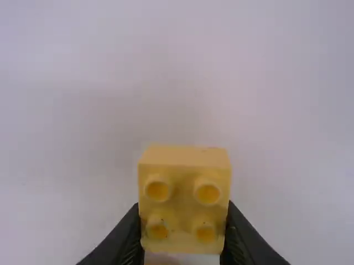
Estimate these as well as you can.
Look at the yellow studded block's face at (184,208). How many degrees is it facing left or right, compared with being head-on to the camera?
1° left
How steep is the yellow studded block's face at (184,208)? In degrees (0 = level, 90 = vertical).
2°
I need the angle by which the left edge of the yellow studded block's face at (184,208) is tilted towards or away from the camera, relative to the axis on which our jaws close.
2° away from the camera
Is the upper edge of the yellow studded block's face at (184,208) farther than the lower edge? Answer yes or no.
no
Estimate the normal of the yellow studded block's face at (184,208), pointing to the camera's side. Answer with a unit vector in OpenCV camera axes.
(-0.06, 0.14, -0.99)
